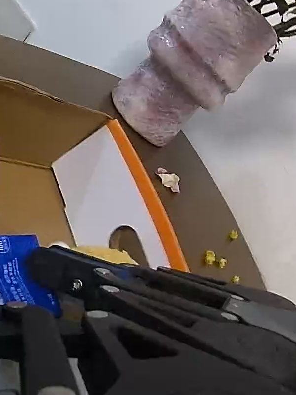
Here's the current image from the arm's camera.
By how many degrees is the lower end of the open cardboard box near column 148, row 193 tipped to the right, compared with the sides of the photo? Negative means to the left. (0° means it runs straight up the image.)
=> 25
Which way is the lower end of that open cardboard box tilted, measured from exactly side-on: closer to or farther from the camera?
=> Closer.
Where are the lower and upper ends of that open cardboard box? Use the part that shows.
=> column 181, row 272 and column 110, row 117
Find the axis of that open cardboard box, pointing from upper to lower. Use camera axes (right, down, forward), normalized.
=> (0.40, 0.84, -0.35)
